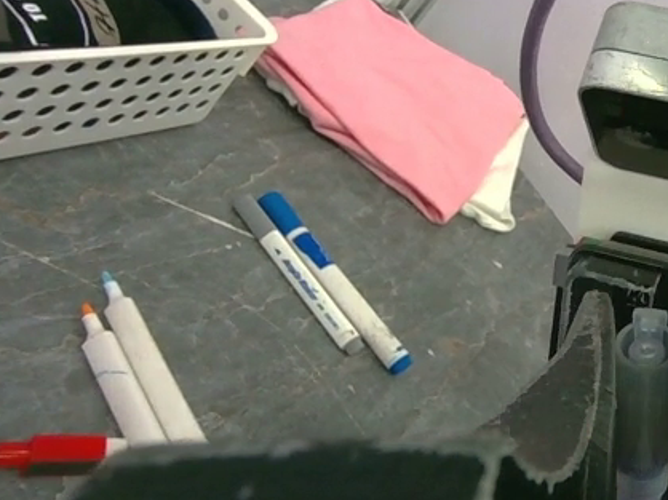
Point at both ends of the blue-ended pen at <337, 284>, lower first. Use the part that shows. <404, 370> and <266, 193>
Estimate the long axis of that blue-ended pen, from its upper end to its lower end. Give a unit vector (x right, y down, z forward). x=0.55, y=0.76, z=-0.35
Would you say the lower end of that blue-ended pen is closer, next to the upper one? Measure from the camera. yes
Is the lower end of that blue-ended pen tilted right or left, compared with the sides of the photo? right
